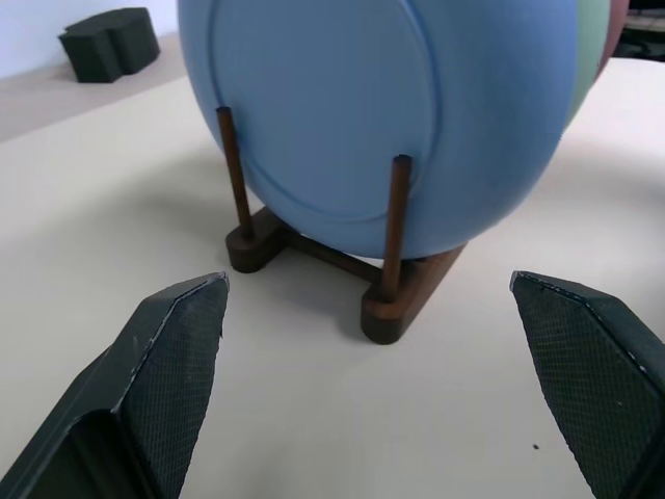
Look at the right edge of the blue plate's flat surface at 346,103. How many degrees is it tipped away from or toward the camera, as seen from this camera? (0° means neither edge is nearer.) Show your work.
Normal (right, down, forward): [-0.57, 0.56, -0.61]
Result: 35 deg toward
